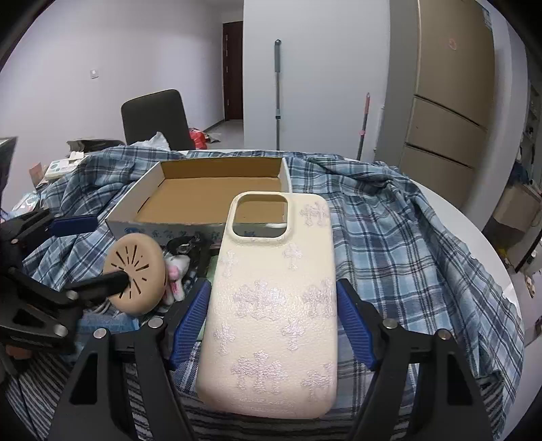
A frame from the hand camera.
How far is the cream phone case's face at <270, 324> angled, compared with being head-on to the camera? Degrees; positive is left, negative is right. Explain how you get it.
Normal (right, down, forward): [-0.04, -0.66, -0.75]
Result: 2
